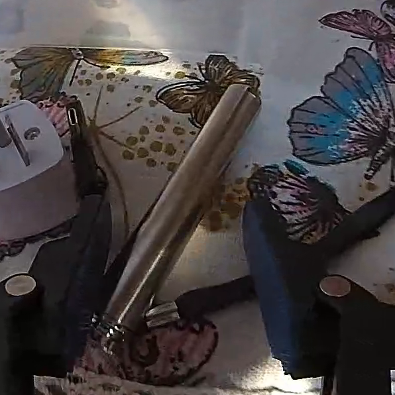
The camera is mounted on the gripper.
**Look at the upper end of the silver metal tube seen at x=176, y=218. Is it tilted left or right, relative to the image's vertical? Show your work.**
Ends: upper x=244, y=86; lower x=104, y=347
Result: right

